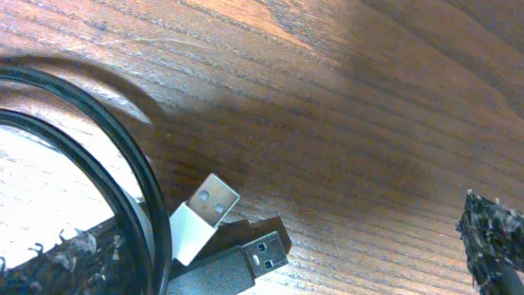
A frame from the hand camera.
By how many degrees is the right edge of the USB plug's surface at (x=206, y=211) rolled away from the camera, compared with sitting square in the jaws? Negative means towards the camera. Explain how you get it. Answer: Normal (right, down, forward): [0.11, 0.06, -0.99]
Line between the fingertips: [0.99, 0.01, -0.13]
Result: 14
